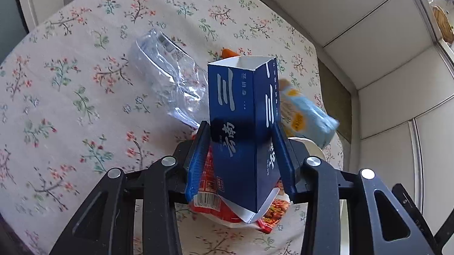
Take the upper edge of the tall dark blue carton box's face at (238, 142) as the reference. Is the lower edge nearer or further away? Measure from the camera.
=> Further away
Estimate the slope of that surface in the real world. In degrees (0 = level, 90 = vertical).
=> 70 deg
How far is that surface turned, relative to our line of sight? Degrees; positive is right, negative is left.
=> -31
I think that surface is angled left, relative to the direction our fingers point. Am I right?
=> Yep
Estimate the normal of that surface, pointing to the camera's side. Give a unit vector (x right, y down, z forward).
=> [-0.52, 0.36, -0.77]
